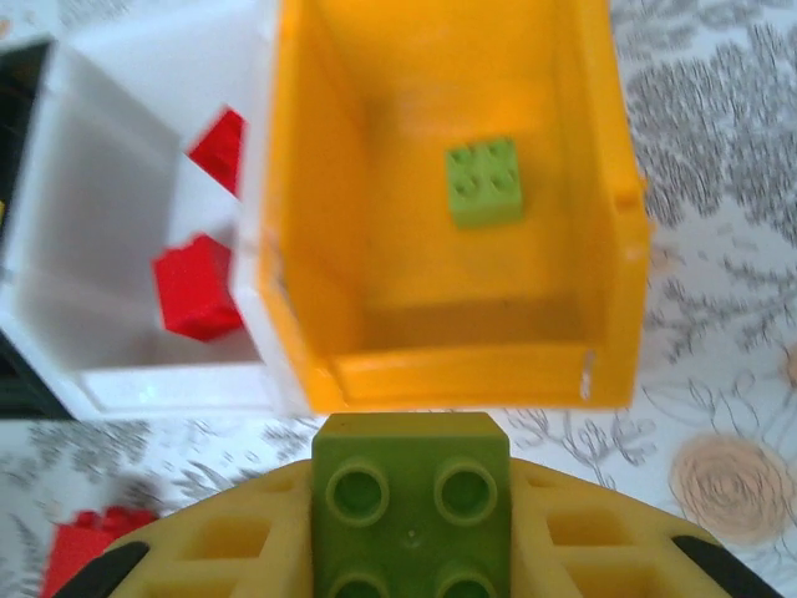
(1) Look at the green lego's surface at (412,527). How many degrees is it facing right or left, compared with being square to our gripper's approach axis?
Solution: 2° left.
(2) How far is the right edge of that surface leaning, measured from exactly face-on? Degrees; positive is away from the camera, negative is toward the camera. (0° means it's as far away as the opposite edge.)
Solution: -1
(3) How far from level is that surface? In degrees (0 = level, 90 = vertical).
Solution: 18°.
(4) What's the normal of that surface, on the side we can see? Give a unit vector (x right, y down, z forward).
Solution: [-0.04, -0.04, -1.00]
